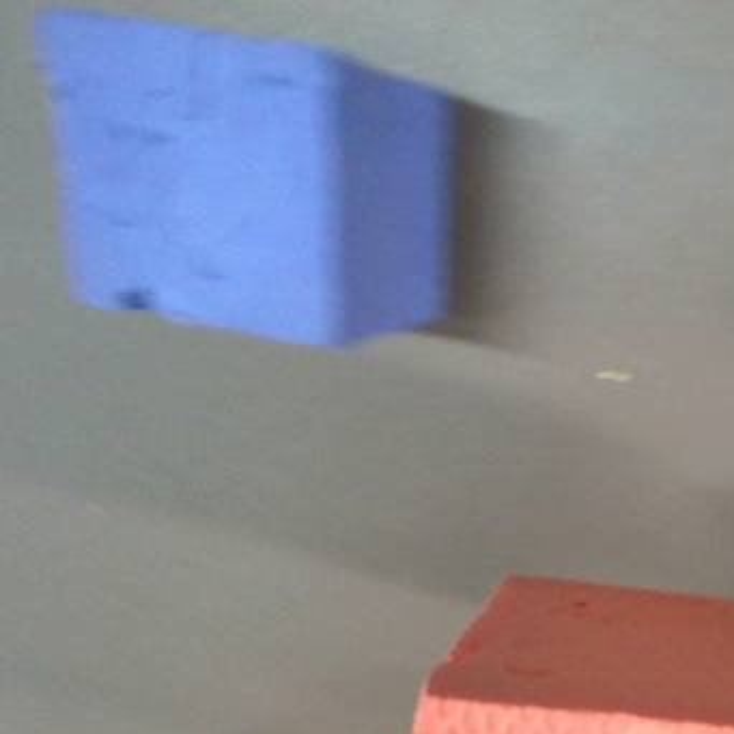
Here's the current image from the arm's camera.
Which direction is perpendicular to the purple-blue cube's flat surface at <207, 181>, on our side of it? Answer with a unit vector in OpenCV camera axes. (-0.46, 0.17, -0.87)
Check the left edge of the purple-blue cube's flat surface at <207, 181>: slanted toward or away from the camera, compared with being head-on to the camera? away
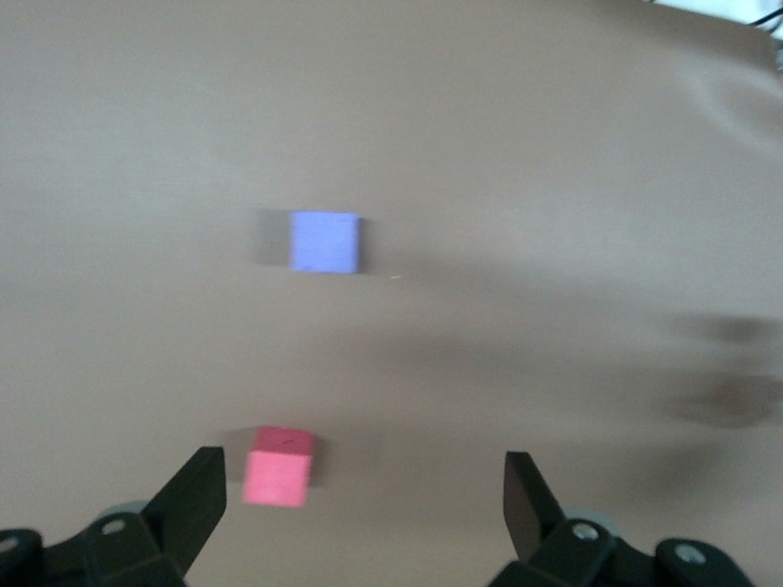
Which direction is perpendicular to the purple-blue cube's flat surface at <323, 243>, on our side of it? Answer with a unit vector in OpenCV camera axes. (0.16, 0.14, -0.98)
